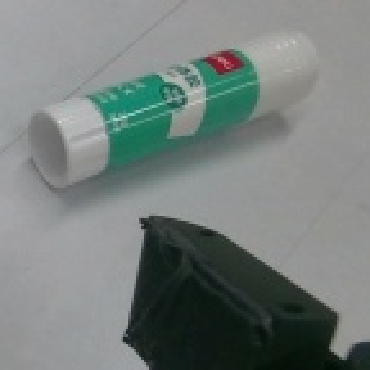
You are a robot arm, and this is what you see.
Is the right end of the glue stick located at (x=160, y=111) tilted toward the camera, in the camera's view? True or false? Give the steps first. Ends: right (x=316, y=58); left (x=31, y=155)
Axis, left to right (right, down, forward): [0.76, -0.27, 0.59]
Result: false
